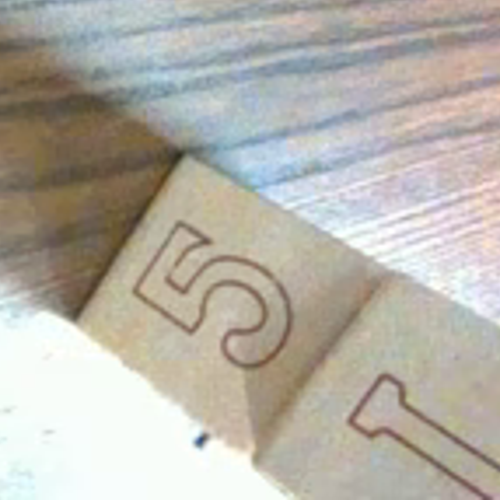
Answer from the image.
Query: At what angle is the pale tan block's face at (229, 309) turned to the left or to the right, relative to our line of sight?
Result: 26° to the left
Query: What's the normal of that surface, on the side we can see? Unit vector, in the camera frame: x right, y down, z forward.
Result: x=-0.43, y=-0.16, z=-0.89
